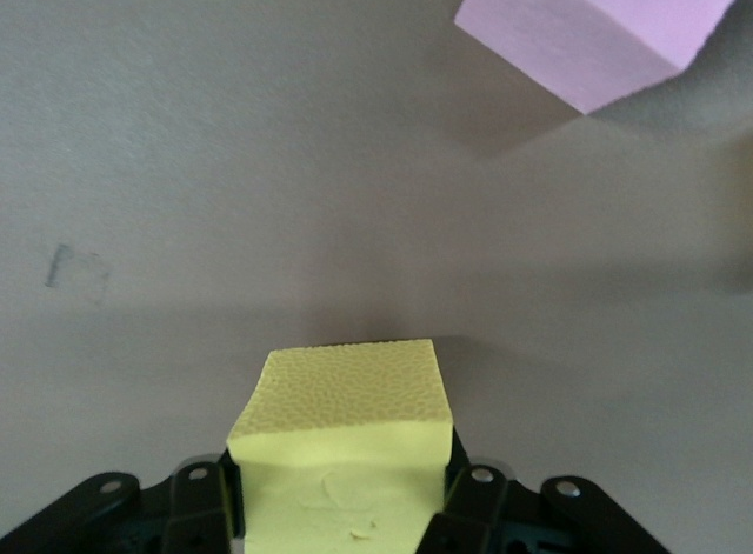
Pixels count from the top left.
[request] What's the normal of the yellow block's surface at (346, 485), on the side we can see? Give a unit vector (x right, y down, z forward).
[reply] x=0.02, y=0.22, z=-0.98
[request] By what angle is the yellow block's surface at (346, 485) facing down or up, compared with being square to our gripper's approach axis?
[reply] 8 degrees down
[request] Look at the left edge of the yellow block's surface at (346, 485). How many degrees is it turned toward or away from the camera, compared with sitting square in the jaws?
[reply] 2 degrees toward
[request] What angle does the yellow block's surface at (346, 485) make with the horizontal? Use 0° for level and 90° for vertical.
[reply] 5 degrees
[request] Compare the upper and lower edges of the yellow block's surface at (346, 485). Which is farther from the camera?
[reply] lower
